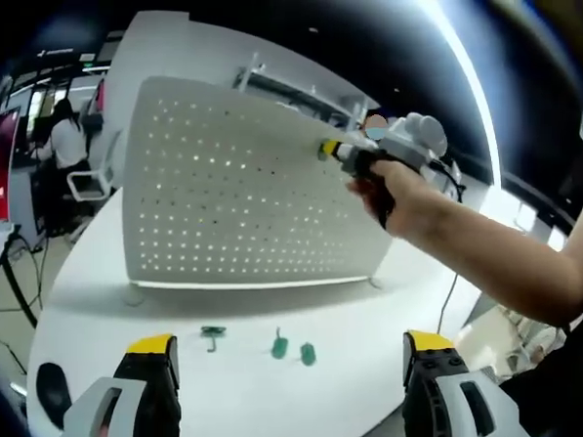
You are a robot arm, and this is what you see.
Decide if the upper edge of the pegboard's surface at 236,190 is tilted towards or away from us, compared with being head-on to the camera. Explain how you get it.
Normal (right, down, forward): x=0.43, y=0.43, z=-0.79
Result: towards
